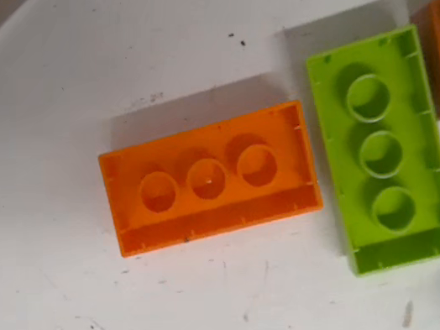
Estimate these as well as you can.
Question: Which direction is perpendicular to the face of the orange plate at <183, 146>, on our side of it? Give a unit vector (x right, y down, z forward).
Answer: [0.05, -0.01, -1.00]

